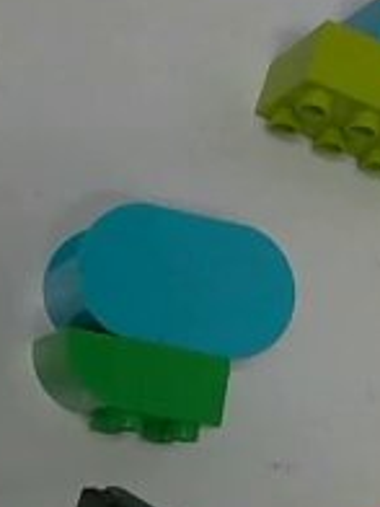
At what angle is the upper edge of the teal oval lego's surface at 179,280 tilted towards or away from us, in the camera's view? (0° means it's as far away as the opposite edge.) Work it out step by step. Normal (right, down, forward): x=0.41, y=-0.19, z=-0.89
Result: away by 11°
